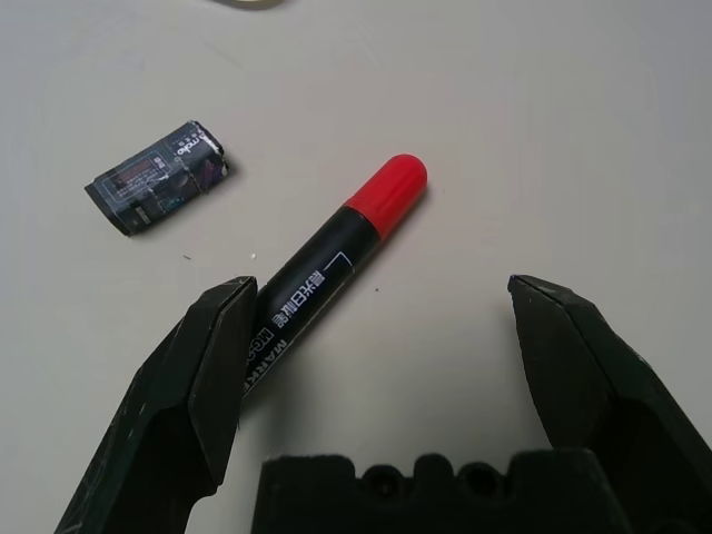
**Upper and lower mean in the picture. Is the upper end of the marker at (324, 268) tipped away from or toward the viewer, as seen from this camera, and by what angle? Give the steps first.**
Ends: upper (418, 159); lower (229, 380)
Axis, lower to upper (right, down, forward): (0.60, -0.73, 0.34)
Result: away by 19 degrees

